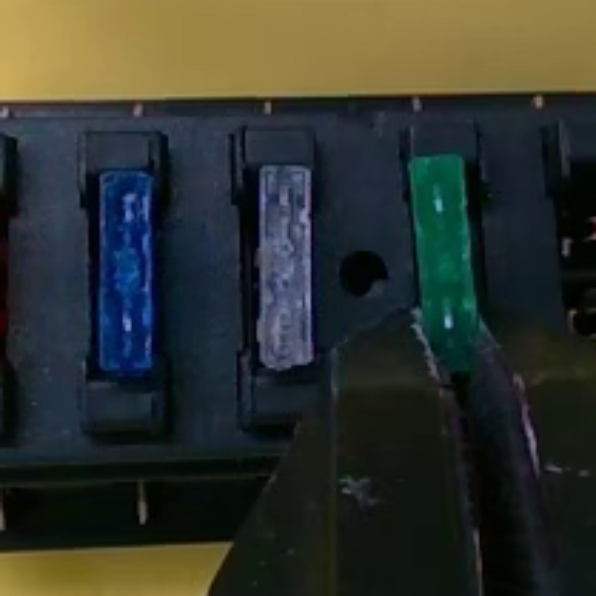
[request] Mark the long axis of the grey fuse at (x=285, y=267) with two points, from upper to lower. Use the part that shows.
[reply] (x=285, y=163) and (x=285, y=372)
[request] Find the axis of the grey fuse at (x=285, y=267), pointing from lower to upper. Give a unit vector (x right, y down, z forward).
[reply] (0.00, -0.99, 0.17)
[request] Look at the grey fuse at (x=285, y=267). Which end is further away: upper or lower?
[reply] upper
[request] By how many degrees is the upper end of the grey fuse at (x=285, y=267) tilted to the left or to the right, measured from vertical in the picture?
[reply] 0°
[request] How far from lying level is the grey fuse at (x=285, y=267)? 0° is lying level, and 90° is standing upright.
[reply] 0°
